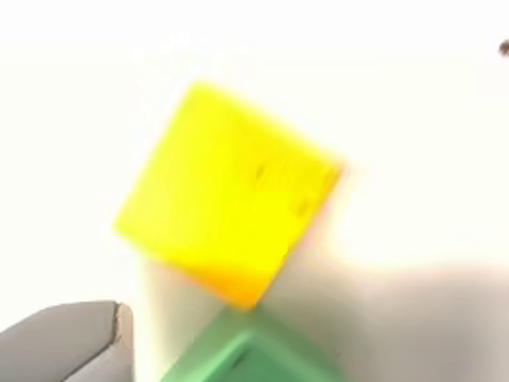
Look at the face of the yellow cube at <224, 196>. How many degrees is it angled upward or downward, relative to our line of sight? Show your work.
Normal (right, down, forward): (0.07, 0.12, -0.99)
Result: 7 degrees downward
